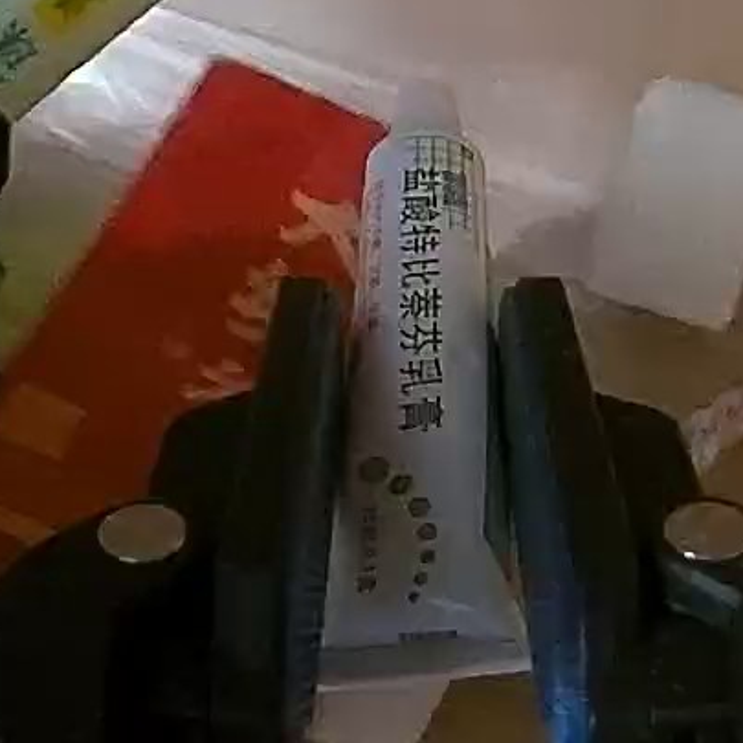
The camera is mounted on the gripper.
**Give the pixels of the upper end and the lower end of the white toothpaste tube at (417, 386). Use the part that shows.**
(431, 86) and (401, 684)

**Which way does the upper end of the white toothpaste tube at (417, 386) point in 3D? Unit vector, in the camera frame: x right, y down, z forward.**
x=0.07, y=-0.89, z=0.45

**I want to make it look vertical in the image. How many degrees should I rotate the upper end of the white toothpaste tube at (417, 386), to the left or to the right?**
turn it 3 degrees left

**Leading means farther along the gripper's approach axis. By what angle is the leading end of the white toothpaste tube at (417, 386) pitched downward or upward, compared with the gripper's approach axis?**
32 degrees up

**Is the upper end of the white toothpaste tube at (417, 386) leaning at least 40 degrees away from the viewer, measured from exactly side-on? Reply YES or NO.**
NO

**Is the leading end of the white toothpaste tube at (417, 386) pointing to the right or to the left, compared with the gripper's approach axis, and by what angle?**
3 degrees right

